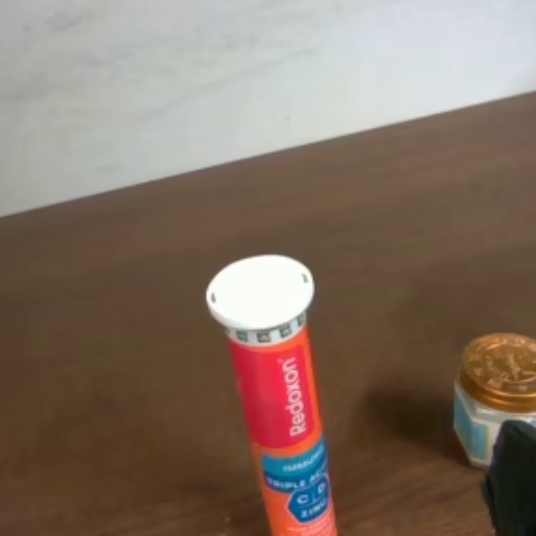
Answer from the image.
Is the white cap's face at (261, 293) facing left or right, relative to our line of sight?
Left.

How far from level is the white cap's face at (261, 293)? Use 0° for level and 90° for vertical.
6 degrees.

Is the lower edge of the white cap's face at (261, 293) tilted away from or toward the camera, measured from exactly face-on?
Toward the camera.

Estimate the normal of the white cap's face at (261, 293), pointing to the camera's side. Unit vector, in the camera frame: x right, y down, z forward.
x=-0.14, y=-0.77, z=-0.63

